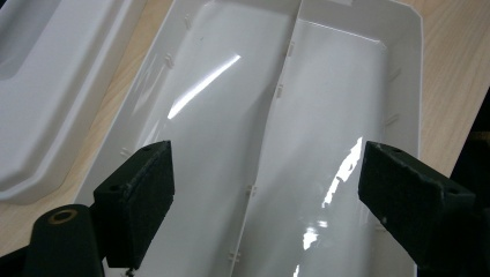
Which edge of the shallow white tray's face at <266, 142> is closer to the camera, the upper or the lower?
The lower edge.
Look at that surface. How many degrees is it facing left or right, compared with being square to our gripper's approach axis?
3 degrees right.
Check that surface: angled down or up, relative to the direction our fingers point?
Up.
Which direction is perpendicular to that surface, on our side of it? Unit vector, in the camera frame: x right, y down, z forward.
x=0.04, y=-0.32, z=-0.95
